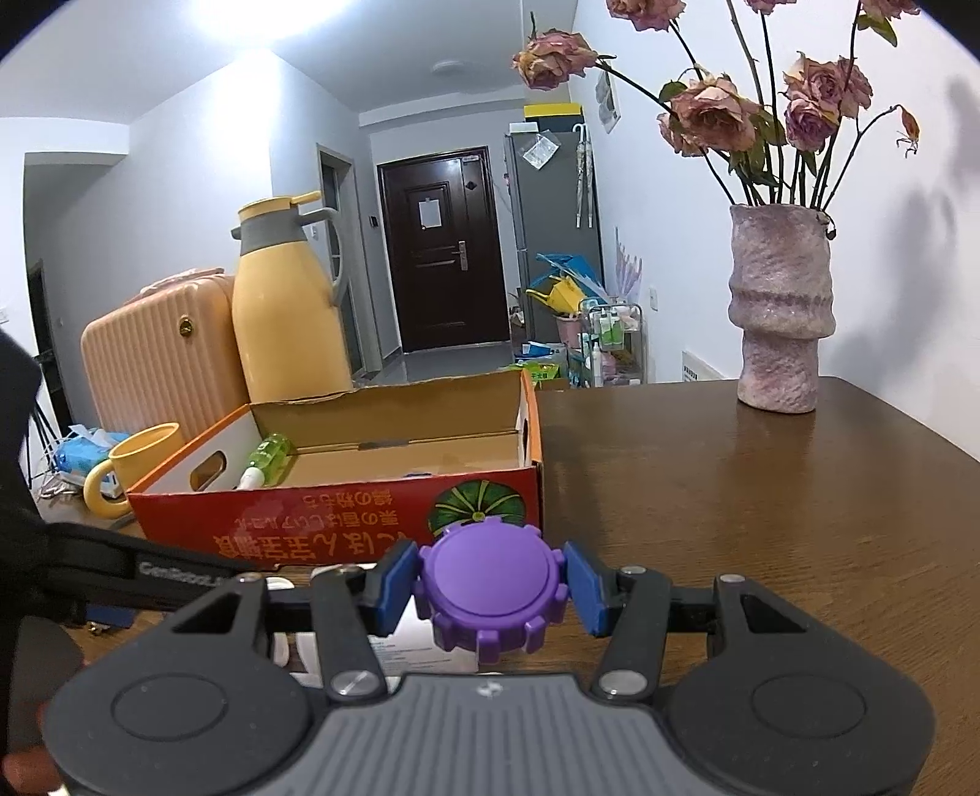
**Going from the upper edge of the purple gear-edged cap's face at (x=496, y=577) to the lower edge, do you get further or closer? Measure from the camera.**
Closer

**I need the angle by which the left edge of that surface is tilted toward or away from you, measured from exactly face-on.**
Toward me by 3 degrees

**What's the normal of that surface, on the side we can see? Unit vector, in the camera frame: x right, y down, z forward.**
x=0.03, y=-0.80, z=-0.60

